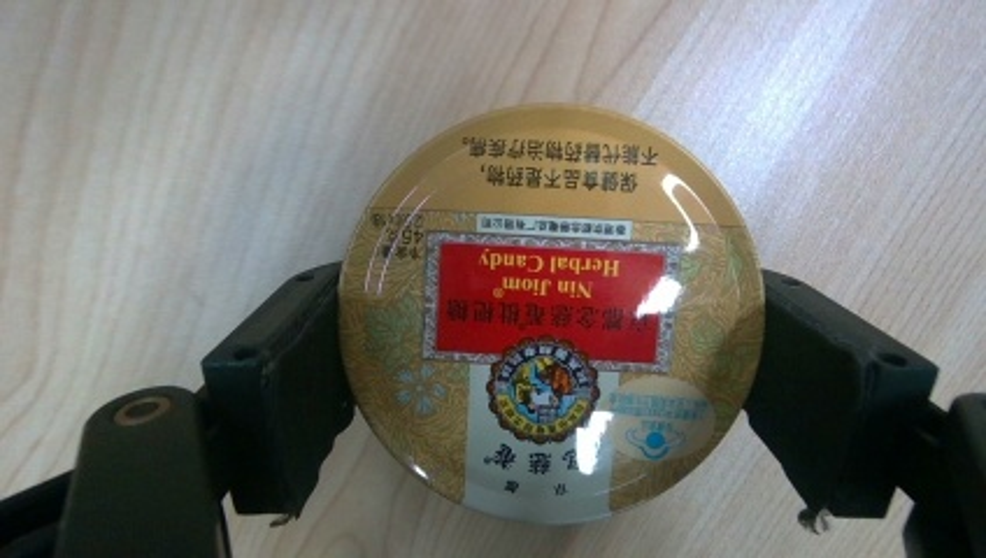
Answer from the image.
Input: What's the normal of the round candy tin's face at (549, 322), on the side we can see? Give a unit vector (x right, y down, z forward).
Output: (-0.03, 0.09, -0.99)
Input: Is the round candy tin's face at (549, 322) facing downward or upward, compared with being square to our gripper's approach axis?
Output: Upward.
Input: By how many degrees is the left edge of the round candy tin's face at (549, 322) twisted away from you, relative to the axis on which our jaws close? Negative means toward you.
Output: 2
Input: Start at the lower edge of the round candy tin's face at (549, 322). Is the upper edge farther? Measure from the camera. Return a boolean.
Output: False
